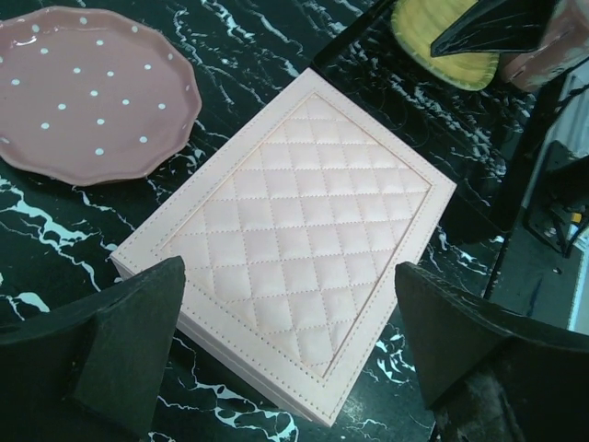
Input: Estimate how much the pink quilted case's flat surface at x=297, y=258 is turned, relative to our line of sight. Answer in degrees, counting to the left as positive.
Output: -18
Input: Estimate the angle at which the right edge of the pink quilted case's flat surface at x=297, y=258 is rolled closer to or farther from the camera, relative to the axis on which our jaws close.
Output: 17 degrees farther from the camera
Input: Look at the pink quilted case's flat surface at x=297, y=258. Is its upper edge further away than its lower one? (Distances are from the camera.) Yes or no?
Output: Yes
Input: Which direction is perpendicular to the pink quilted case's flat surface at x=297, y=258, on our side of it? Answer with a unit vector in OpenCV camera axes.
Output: (0.29, -0.37, -0.88)
